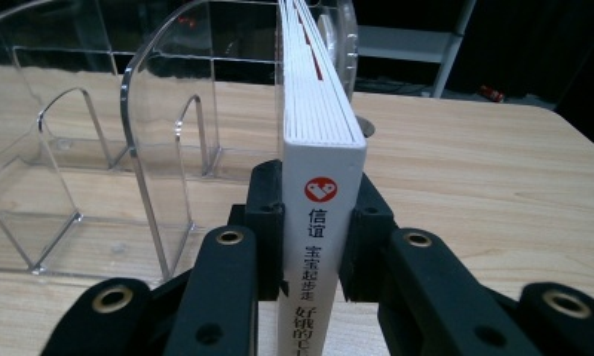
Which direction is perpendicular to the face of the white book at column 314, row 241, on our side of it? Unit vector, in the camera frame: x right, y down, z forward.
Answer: (0.05, 0.48, -0.87)
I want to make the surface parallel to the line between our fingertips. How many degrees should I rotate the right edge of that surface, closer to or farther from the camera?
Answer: 0°
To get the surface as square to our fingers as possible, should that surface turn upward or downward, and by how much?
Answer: Turn it 11° up
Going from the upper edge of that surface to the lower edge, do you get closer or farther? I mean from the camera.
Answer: Farther
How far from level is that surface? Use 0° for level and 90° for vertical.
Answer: 79°
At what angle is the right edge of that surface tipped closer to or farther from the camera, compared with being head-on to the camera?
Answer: 7° farther
